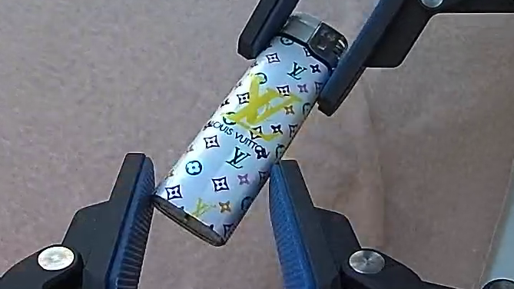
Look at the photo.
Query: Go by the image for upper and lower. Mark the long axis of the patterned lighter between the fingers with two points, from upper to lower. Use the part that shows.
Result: (320,20) and (185,228)
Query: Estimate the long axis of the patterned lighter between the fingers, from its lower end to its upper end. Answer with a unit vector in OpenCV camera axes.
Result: [0.49, -0.77, 0.41]
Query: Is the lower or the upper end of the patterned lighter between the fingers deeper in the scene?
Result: upper
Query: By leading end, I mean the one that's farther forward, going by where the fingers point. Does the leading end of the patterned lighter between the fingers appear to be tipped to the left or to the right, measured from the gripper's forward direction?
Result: right
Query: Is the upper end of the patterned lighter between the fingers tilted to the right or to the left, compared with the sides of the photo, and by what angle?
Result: 33° right
